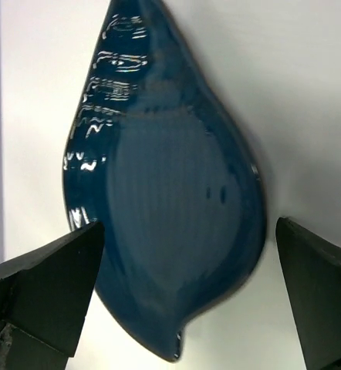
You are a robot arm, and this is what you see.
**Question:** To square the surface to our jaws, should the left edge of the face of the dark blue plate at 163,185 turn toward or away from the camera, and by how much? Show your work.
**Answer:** Normal (right, down, forward): (-0.61, 0.16, -0.78)
Line between the fingertips: (0.99, -0.01, -0.10)
Result: turn it 32 degrees toward the camera

